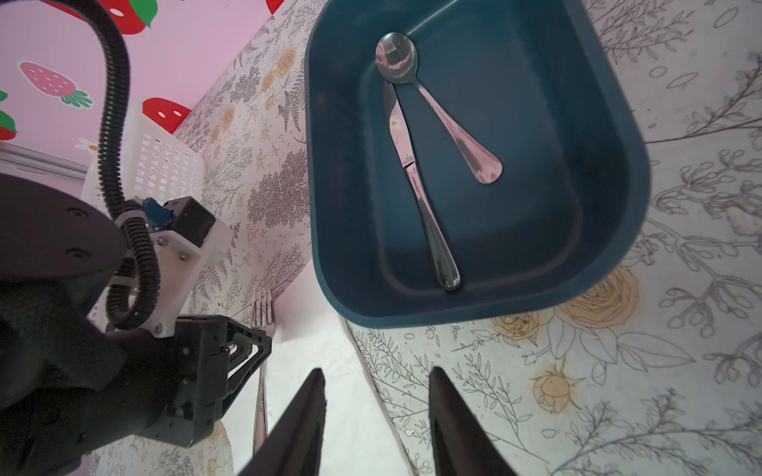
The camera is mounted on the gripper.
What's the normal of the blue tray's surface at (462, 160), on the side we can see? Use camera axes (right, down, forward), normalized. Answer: [-0.54, -0.18, -0.82]
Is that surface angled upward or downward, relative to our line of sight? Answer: upward
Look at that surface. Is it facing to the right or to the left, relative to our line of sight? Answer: to the left
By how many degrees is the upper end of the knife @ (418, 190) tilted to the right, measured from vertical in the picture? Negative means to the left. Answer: -18
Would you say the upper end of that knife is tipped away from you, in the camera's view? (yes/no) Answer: yes
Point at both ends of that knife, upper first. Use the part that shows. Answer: (382, 82) and (451, 291)
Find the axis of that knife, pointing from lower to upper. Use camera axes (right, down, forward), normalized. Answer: [-0.24, -0.90, 0.36]
